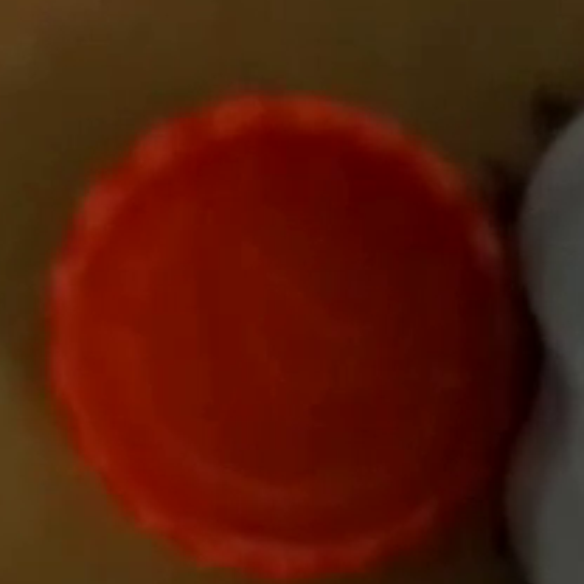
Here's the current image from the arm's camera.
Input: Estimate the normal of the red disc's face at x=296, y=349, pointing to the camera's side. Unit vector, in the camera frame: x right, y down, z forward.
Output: [0.02, 0.25, -0.97]
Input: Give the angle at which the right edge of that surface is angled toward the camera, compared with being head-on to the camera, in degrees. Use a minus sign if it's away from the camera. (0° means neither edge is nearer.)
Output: -2
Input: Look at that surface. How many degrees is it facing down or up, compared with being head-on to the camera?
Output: 16° down.
